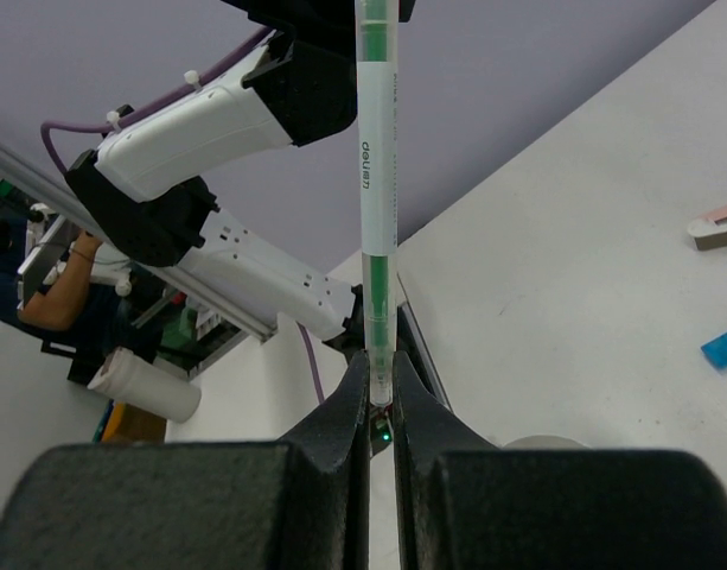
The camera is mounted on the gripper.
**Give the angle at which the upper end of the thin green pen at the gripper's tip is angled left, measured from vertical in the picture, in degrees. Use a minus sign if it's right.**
1

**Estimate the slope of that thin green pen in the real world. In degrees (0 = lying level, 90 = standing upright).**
48 deg.

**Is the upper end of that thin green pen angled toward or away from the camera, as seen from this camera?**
Toward the camera.

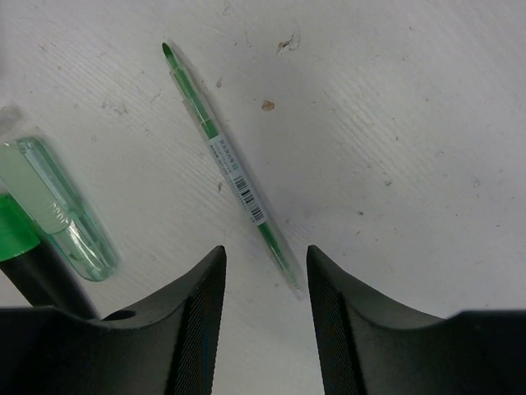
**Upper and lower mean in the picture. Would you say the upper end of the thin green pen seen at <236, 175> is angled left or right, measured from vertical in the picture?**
Left.

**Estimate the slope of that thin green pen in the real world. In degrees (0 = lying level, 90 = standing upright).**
0 deg.

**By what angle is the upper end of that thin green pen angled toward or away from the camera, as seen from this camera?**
Toward the camera by 14 deg.

